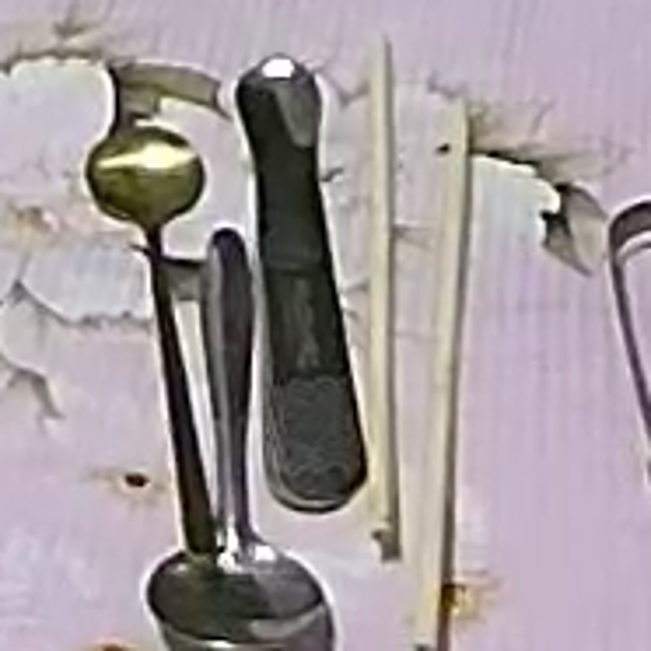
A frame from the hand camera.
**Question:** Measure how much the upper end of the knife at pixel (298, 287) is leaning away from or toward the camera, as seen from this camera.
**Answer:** 50 deg away

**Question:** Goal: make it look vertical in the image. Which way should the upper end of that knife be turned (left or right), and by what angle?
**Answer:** turn it 6 deg right

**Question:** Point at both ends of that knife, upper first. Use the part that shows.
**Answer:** (276, 61) and (322, 513)

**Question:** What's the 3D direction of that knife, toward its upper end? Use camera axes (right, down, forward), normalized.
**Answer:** (-0.07, -0.66, 0.75)

